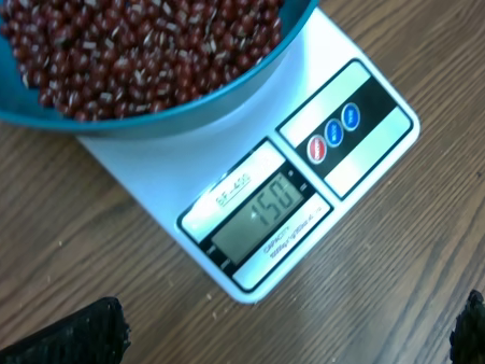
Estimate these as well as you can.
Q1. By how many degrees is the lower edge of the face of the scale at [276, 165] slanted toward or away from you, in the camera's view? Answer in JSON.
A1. {"direction": "toward", "degrees": 9}

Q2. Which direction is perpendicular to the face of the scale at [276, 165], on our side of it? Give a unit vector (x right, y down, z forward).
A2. x=0.01, y=-0.11, z=-0.99

